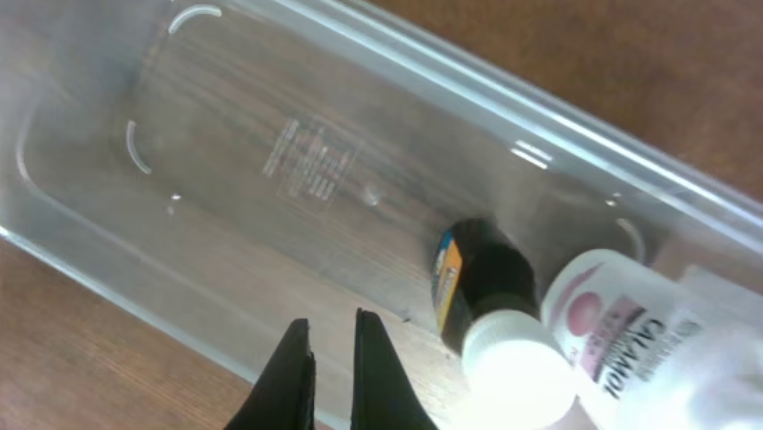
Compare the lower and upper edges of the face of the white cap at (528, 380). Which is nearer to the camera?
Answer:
upper
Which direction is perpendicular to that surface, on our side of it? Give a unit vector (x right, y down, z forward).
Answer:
(-0.01, 0.14, -0.99)
